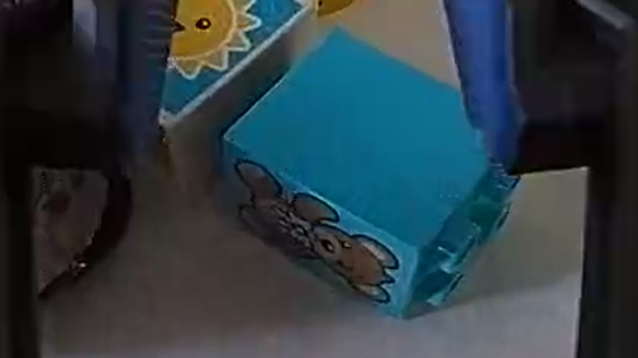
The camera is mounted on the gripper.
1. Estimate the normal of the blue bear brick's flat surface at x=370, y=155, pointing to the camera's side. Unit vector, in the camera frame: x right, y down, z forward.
(0.02, -0.47, -0.88)
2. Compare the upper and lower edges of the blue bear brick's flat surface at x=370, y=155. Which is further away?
The upper edge.
